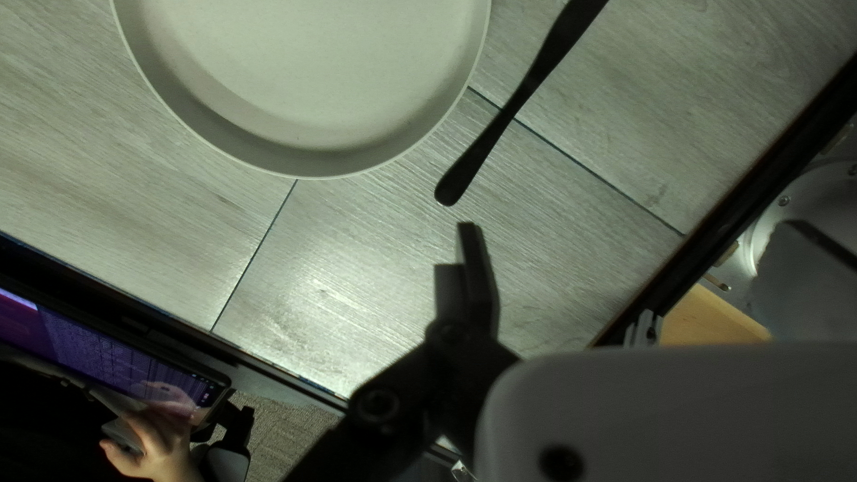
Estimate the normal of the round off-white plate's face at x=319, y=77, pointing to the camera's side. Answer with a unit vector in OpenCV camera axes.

[0.03, 0.39, -0.92]

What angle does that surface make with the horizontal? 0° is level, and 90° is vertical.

1 degree.

